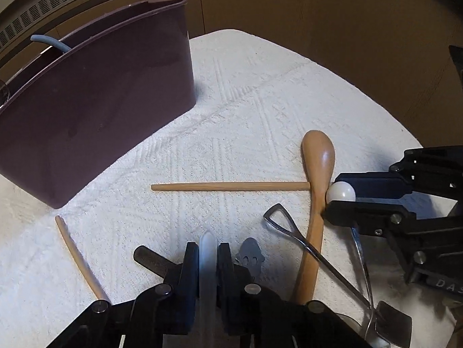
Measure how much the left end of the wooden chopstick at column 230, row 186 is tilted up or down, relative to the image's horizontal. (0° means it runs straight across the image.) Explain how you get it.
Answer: Ends: left column 150, row 187; right column 310, row 186
Result: 0 degrees.
